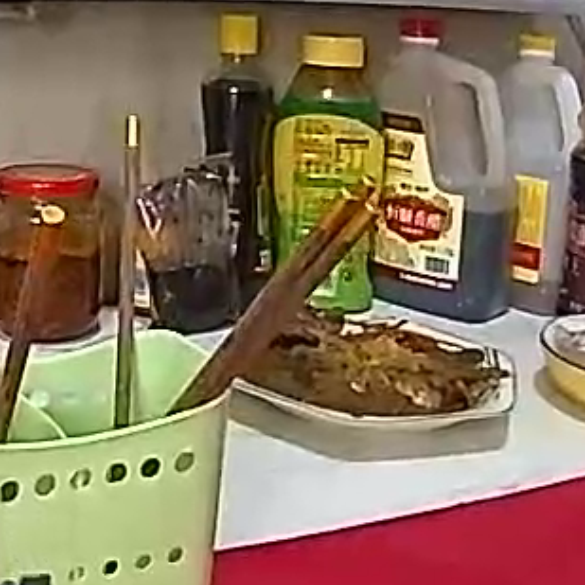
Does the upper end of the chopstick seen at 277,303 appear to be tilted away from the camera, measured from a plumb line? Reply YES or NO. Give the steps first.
Ends: upper 374,184; lower 177,420
Axis, lower to upper (right, down, forward): (0.61, -0.71, -0.36)
Up: (0.09, -0.96, -0.28)
Result: NO
